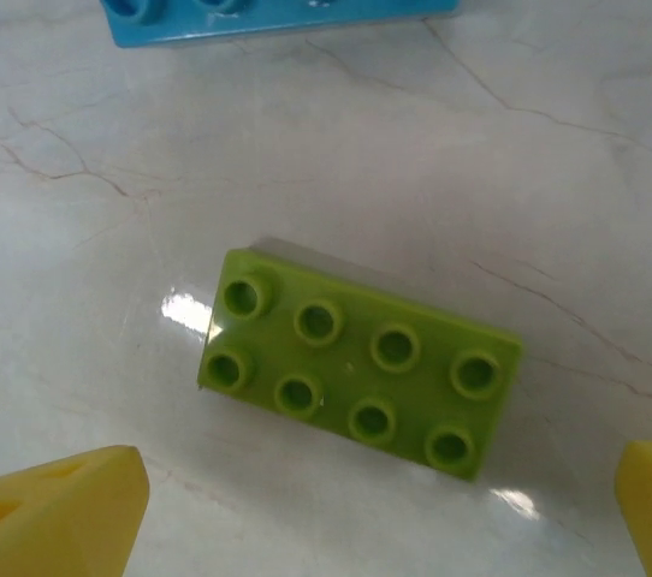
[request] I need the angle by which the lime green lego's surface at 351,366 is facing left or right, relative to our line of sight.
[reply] 13° left.
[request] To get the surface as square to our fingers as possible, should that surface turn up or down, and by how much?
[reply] Turn it 20° down.
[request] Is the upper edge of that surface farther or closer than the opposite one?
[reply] Closer.
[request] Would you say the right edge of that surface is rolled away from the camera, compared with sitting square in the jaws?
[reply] No.
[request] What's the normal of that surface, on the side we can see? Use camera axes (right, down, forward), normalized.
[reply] (-0.27, 0.11, -0.96)
